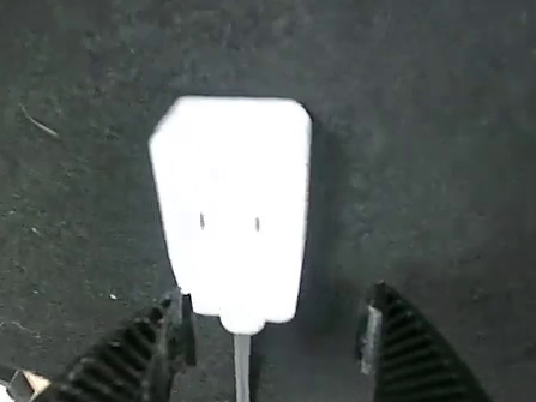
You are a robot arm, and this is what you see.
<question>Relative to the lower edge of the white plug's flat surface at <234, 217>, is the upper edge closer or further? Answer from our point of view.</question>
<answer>closer</answer>
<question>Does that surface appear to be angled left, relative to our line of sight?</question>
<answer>yes</answer>
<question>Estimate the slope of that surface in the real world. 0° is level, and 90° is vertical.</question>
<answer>2°</answer>
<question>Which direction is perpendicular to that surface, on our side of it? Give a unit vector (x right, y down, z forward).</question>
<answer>(-0.11, 0.55, -0.83)</answer>
